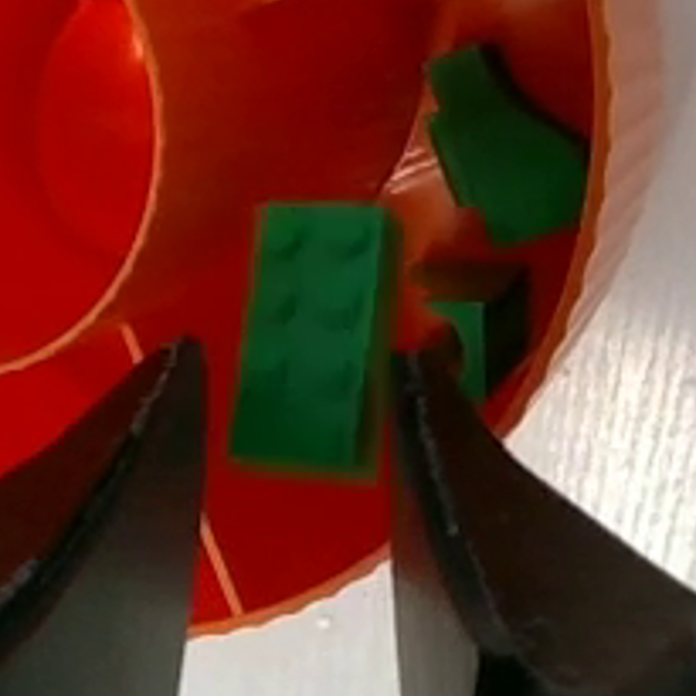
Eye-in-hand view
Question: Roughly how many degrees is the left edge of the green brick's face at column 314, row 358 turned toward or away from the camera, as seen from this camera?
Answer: 18 degrees away from the camera.

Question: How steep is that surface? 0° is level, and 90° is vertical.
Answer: 25 degrees.

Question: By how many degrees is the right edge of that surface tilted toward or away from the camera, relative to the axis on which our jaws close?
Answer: 16 degrees toward the camera.

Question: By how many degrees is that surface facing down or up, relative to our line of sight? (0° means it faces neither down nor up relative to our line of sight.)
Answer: 10 degrees up.

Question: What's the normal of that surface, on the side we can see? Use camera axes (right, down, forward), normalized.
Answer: x=-0.28, y=-0.18, z=-0.94

